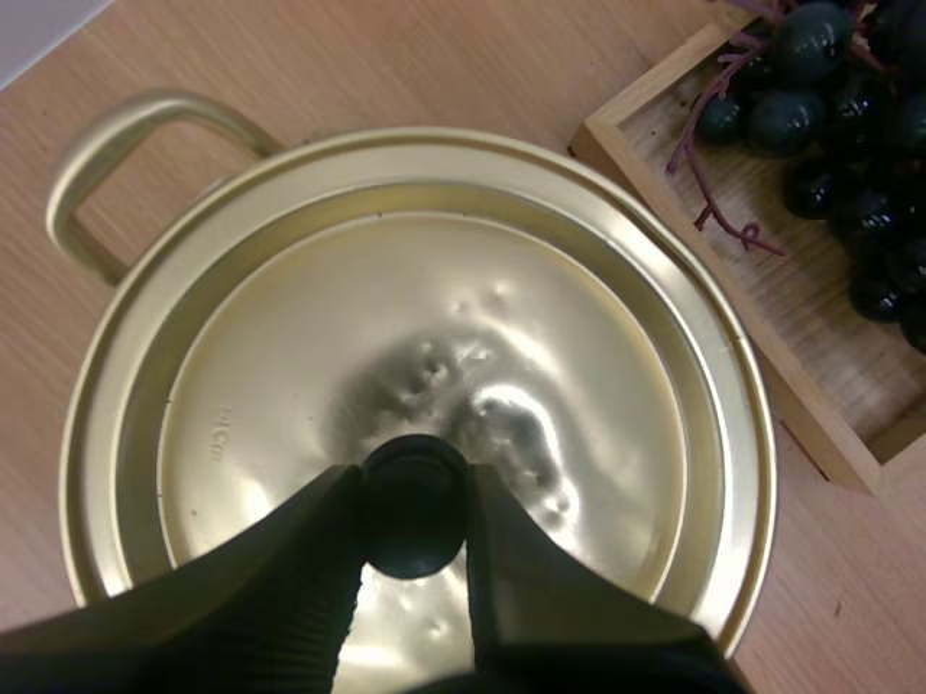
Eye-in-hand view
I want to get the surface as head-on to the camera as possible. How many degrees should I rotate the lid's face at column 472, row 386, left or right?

turn it 1° left

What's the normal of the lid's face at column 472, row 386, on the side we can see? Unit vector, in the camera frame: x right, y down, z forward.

x=-0.01, y=0.04, z=-1.00

